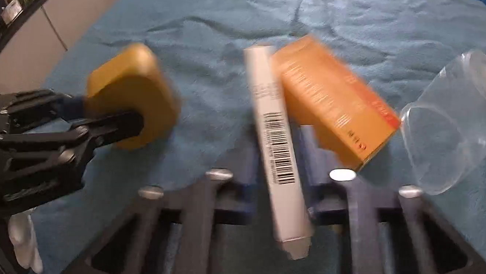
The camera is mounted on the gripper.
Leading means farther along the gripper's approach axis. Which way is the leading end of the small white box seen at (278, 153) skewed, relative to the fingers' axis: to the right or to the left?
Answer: left
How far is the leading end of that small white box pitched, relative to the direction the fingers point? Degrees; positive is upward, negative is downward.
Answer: 32
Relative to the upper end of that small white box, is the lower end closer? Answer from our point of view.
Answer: yes
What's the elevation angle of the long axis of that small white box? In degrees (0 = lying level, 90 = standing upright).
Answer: 0°
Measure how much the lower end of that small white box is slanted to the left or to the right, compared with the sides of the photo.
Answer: right by 12°
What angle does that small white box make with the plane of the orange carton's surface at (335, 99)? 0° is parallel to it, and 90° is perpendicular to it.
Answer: 0°
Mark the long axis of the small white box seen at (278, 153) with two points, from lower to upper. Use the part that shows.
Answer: (301, 258) and (257, 45)
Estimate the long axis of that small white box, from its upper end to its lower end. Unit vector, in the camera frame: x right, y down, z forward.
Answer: (0.10, 0.88, -0.46)
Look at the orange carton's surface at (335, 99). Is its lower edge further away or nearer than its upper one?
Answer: nearer
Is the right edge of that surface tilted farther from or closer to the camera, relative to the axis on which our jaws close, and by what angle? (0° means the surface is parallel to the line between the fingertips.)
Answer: closer by 3°
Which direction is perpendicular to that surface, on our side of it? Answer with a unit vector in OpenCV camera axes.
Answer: (-0.16, -0.44, -0.88)
